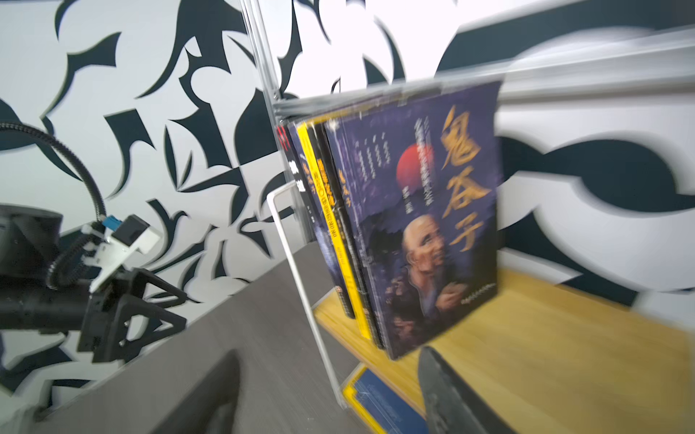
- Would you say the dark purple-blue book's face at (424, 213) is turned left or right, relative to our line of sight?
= Right
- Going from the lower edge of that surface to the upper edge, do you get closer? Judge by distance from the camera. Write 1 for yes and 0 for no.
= 1
